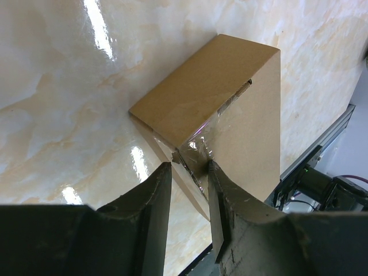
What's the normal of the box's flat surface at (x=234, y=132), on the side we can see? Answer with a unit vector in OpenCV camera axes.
(0.63, 0.43, -0.65)

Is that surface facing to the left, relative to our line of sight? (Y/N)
N

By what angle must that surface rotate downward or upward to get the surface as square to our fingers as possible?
Turn it 15 deg downward

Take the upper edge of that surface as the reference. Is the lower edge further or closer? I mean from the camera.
Further

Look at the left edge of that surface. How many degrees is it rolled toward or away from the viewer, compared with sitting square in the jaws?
40 deg toward the viewer

